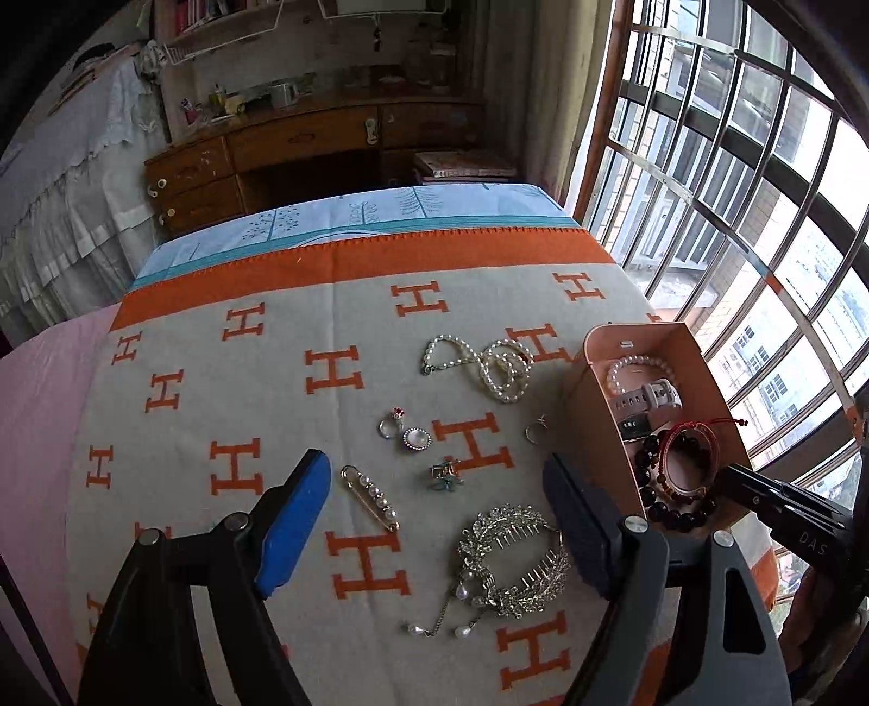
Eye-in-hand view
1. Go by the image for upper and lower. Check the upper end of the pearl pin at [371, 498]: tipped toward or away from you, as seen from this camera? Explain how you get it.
Ends: upper [344, 465]; lower [398, 530]
Axis, lower to upper (right, down, forward): x=-0.67, y=-0.60, z=0.44
Result: away
